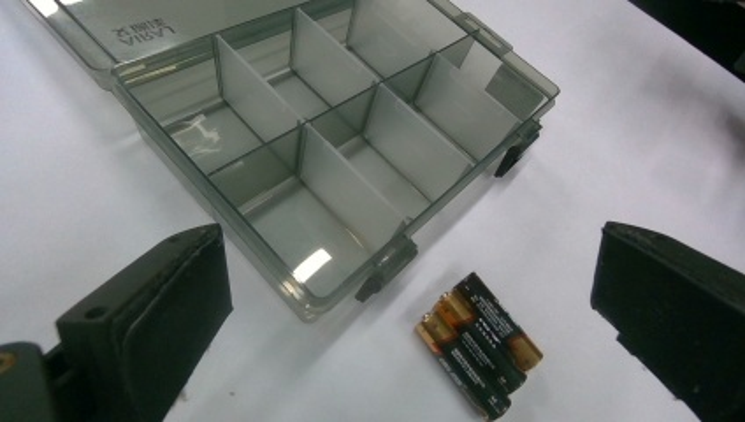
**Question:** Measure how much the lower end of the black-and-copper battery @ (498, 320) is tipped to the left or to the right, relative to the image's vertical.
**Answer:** 40 deg right

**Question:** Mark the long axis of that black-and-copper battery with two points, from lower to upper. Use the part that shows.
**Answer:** (535, 365) and (464, 279)

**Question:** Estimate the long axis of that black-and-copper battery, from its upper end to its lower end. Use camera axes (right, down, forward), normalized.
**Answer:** [0.60, 0.75, -0.26]

